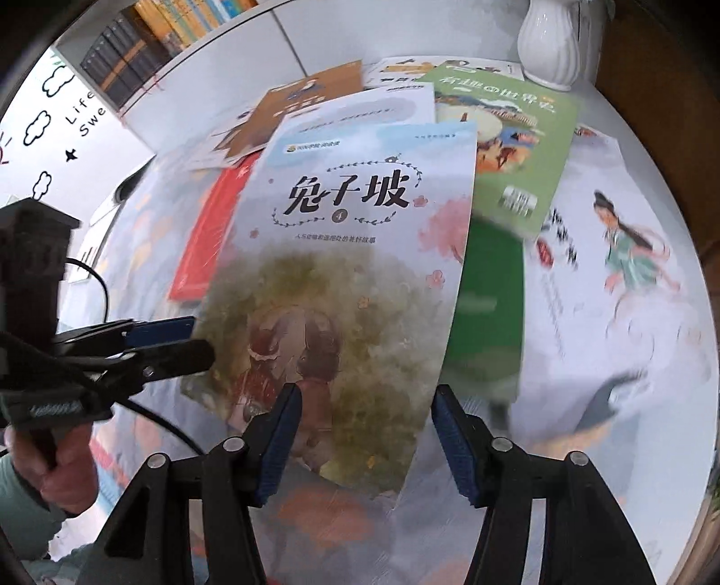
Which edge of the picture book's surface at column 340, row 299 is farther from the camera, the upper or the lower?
The upper edge.
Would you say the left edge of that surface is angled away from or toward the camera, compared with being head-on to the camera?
Away from the camera.
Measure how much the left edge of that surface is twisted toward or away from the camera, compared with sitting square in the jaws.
20 degrees away from the camera.
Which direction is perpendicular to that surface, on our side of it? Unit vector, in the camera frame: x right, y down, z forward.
(-0.34, -0.33, -0.88)
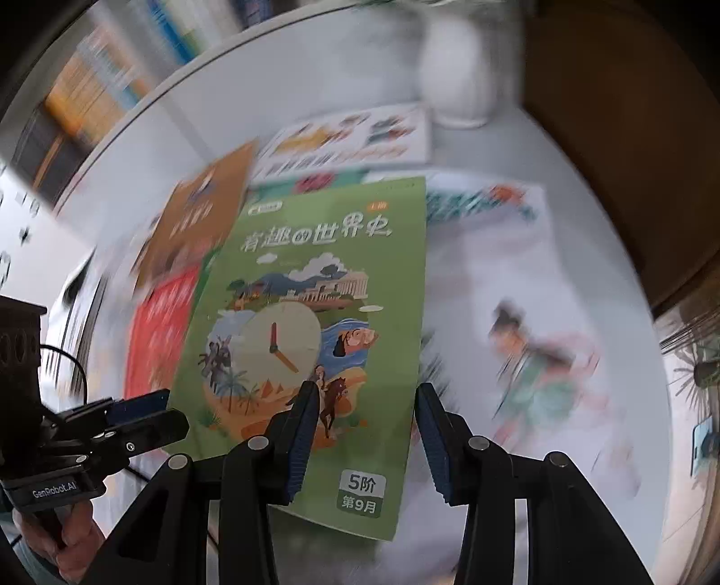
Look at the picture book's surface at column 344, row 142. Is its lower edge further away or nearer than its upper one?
Nearer.
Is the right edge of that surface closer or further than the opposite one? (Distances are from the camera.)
Closer.
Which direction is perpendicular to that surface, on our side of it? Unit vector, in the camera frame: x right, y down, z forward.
(-0.24, -0.51, -0.83)
